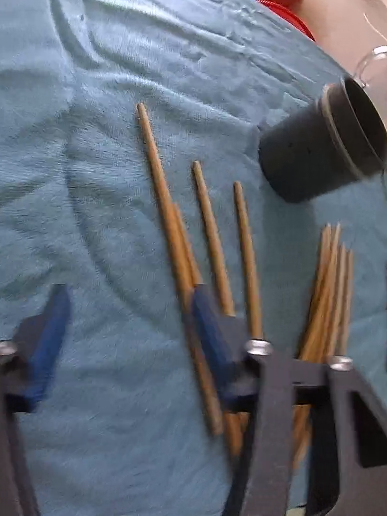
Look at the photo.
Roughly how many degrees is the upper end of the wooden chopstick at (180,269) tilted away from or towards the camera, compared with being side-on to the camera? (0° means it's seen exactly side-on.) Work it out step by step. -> Ends: upper (138,103); lower (212,435)
Axis, lower to upper (right, down, forward): (-0.23, -0.97, 0.01)
Result: towards by 2°
